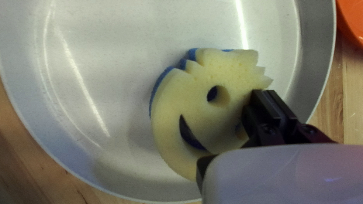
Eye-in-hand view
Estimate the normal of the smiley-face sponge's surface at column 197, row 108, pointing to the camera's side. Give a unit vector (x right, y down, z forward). x=0.17, y=0.23, z=-0.96
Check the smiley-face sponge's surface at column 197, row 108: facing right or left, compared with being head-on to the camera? Right
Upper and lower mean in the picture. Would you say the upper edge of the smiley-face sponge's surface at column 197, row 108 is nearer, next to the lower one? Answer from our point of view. Yes
